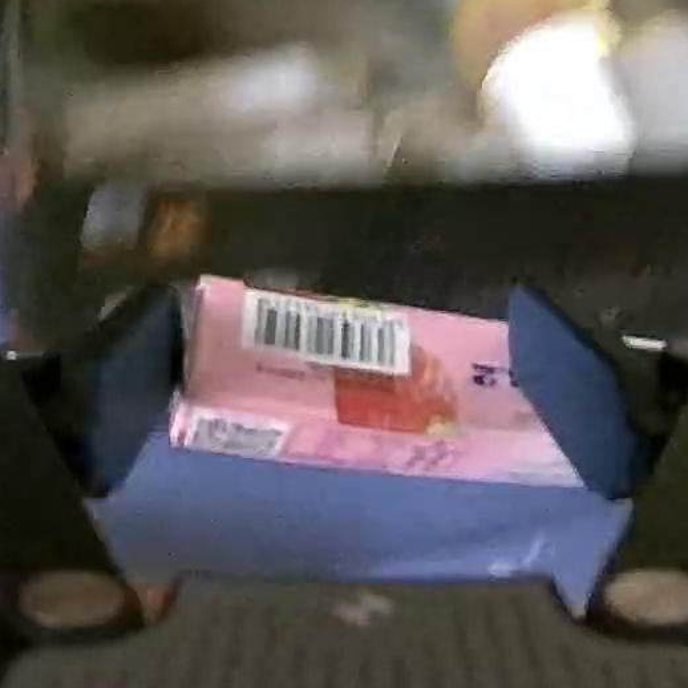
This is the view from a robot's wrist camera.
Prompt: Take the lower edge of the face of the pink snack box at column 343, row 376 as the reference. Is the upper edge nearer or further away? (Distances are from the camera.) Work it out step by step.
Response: Normal (right, down, forward): [0.35, -0.43, -0.83]
Result: Further away.

